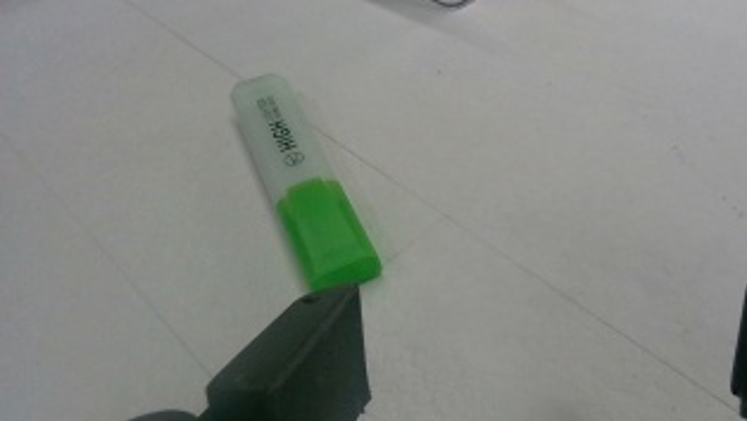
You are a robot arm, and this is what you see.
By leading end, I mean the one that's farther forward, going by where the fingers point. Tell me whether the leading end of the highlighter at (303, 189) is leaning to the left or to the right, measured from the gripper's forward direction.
left

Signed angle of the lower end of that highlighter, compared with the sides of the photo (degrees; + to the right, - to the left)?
25

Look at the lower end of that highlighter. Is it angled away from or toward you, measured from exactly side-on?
toward

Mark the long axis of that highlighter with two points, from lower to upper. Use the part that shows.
(349, 287) and (251, 78)

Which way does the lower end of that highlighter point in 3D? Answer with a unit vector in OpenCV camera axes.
[0.34, 0.64, -0.69]

